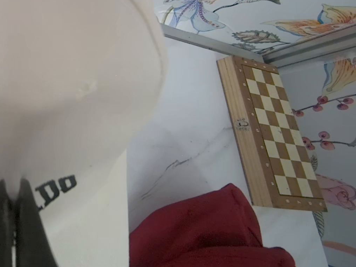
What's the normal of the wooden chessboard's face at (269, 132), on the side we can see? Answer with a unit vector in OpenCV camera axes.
(0.74, -0.15, -0.66)

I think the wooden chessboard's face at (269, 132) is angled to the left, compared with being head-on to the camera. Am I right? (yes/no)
No

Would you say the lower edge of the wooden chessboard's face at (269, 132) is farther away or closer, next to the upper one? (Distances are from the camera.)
Closer

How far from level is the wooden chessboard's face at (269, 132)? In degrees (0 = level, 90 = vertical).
1 degree

